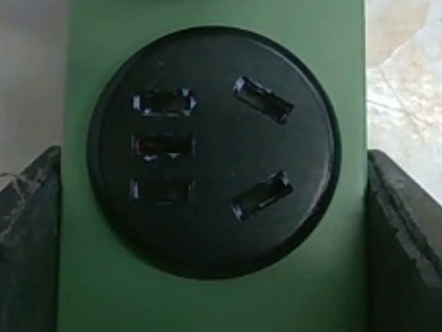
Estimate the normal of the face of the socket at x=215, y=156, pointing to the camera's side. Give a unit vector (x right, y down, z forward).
(0.00, -0.13, -0.99)
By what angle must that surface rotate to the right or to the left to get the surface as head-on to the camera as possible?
Turn it 1 deg to the right.
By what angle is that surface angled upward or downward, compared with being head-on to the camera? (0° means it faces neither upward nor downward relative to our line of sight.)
8 deg upward.
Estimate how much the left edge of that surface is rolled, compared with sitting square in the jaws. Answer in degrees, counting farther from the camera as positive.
1
